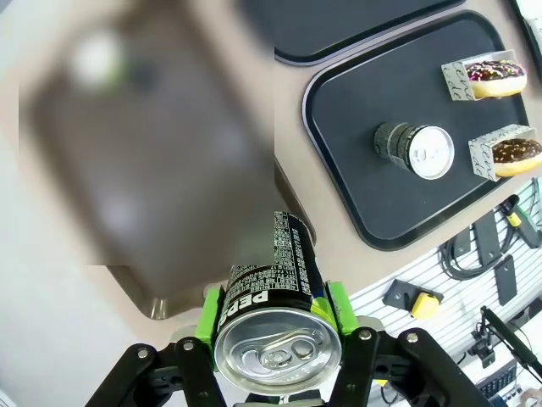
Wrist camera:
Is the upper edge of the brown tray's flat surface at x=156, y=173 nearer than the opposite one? Yes
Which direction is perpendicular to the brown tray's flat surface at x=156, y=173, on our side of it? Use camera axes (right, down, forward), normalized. [0.02, 0.30, -0.95]
